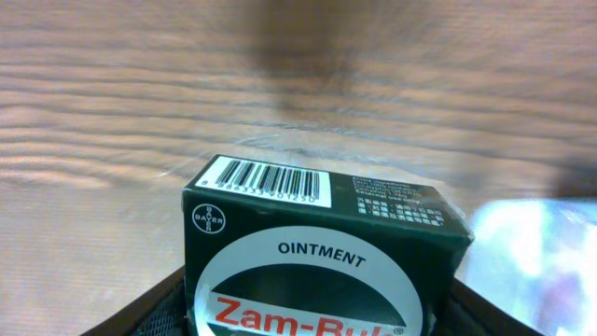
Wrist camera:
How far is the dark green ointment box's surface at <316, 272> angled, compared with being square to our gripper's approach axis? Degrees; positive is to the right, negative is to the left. -4
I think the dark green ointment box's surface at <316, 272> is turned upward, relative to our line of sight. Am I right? No.
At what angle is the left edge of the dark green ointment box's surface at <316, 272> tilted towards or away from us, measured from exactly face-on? Away by 1 degree.
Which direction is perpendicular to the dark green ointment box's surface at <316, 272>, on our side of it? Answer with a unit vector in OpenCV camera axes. x=-0.07, y=0.31, z=-0.95
